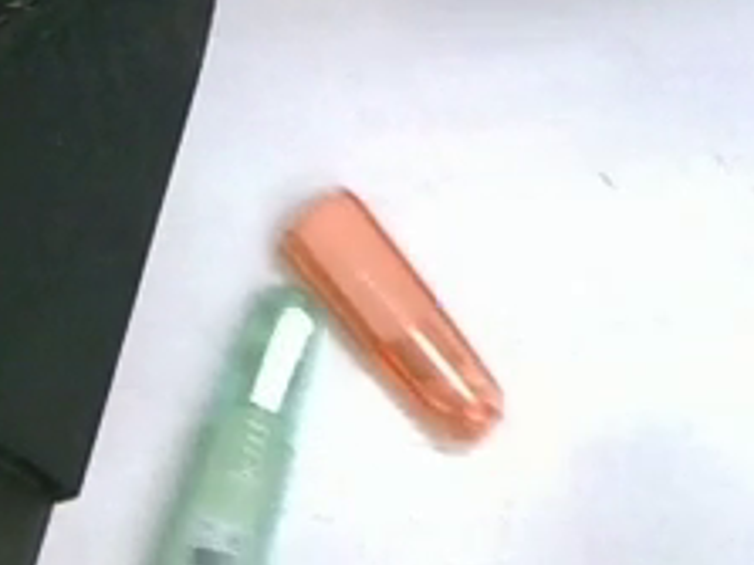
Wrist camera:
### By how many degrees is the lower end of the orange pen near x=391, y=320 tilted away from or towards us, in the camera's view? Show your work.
Ends: lower x=482, y=437; upper x=304, y=207
Axis, upper to lower (right, down, forward): x=0.63, y=0.77, z=-0.10
Result: 4 degrees towards

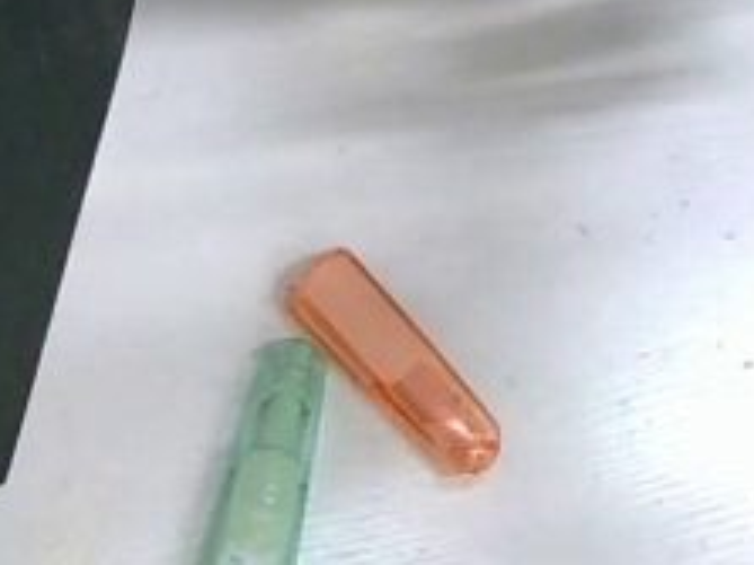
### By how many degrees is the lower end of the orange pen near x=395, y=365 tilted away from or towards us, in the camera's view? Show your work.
Ends: lower x=489, y=465; upper x=306, y=268
Axis, upper to lower (right, down, forward): x=0.70, y=0.70, z=-0.16
Result: 7 degrees towards

